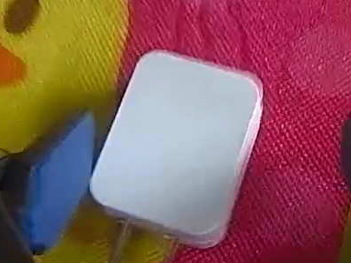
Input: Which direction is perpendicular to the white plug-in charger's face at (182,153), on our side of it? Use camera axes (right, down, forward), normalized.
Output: (-0.11, -0.31, -0.95)
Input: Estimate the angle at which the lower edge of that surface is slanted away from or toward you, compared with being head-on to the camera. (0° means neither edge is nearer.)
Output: toward by 16°
